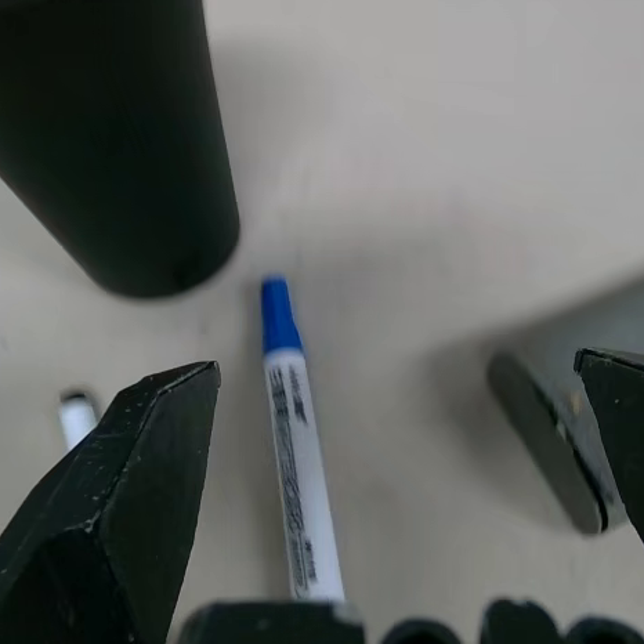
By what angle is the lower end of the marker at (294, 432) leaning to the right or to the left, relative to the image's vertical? 8° to the right
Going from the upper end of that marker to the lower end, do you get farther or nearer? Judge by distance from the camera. nearer
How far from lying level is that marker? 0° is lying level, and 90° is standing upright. 1°
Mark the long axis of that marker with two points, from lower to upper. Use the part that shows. (319, 604) and (272, 277)
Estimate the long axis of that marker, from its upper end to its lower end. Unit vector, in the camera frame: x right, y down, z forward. [0.16, 0.89, -0.43]
